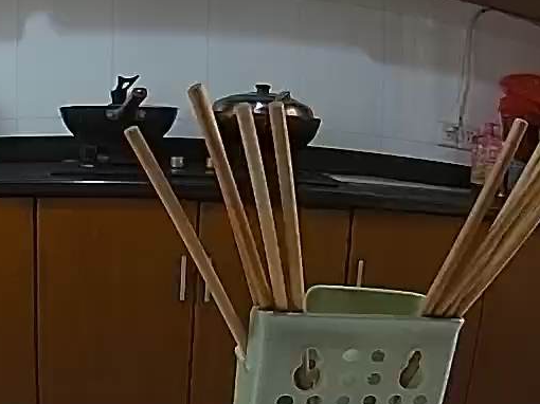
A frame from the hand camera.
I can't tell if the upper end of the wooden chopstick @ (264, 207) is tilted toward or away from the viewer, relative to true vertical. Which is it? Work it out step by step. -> Ends: upper (242, 104); lower (282, 311)
Axis, lower to upper (right, down, forward): x=-0.15, y=-0.85, z=-0.51
Up: x=0.09, y=-0.99, z=-0.09
Result: toward the viewer
